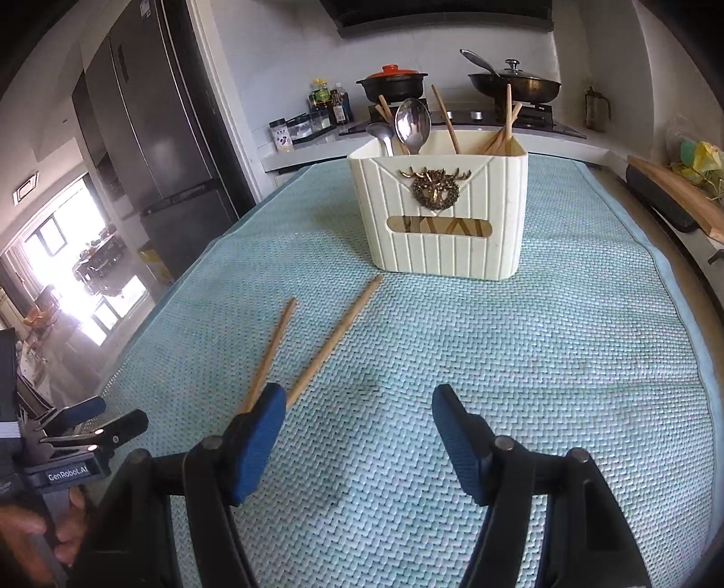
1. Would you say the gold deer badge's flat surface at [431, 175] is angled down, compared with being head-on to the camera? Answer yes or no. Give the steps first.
Normal (right, down, forward): [-0.32, 0.67, -0.67]
Result: Yes.
